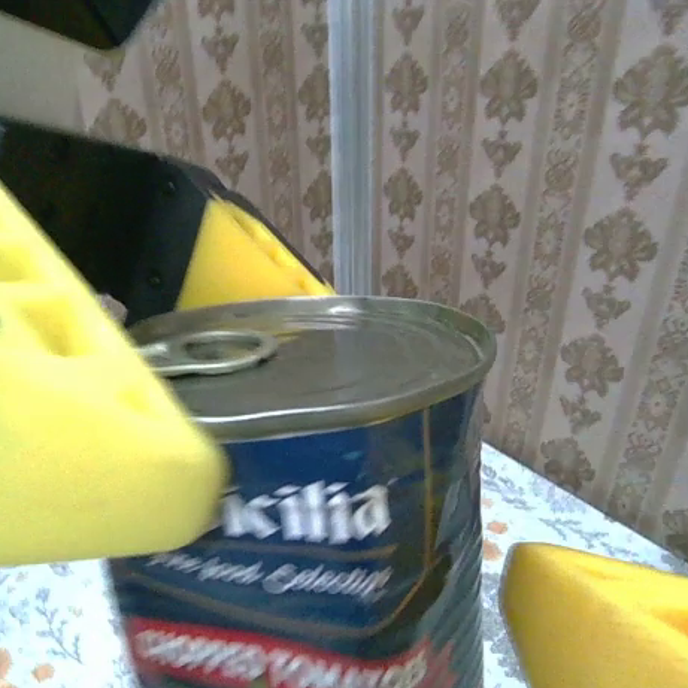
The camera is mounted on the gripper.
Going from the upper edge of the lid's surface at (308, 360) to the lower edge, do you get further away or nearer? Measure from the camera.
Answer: Nearer.
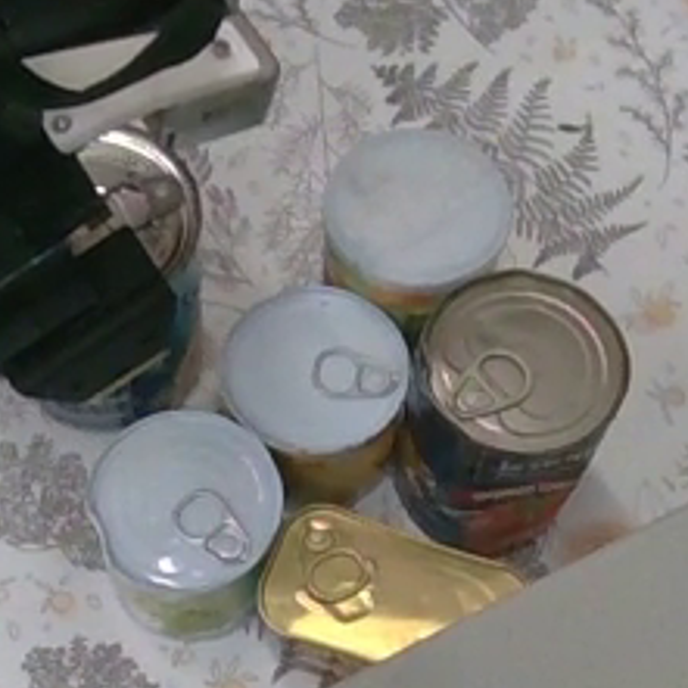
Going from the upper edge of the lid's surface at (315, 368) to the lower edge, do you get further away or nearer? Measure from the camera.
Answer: Nearer.
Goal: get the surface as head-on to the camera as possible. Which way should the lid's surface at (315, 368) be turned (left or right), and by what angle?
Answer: Turn it left by 2°.
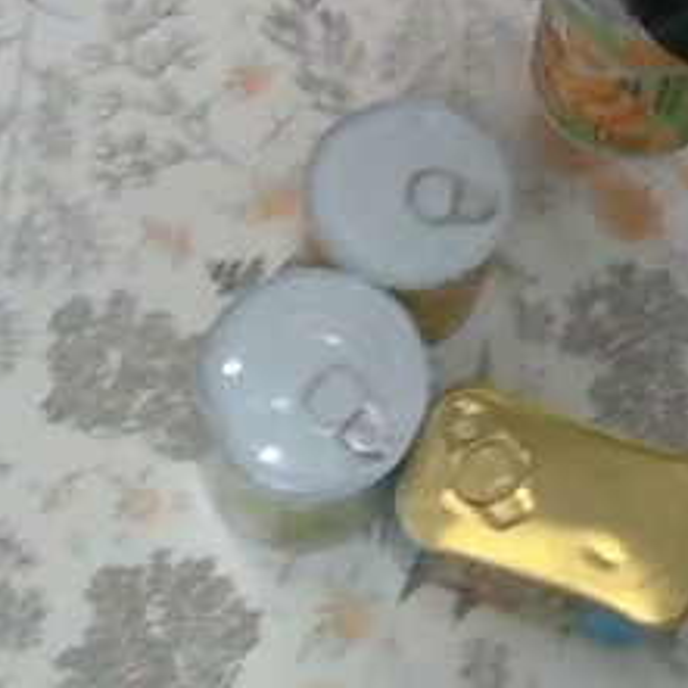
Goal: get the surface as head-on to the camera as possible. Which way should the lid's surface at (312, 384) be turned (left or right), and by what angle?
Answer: Turn it left by 2°.
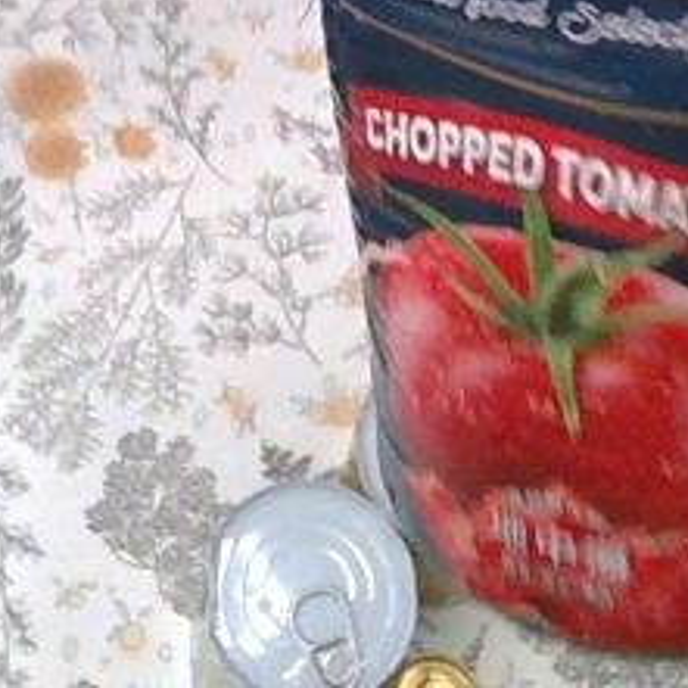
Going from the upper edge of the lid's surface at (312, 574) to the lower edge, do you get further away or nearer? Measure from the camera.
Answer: Nearer.
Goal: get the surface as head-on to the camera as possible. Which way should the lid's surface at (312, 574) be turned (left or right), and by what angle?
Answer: Turn it left by 5°.
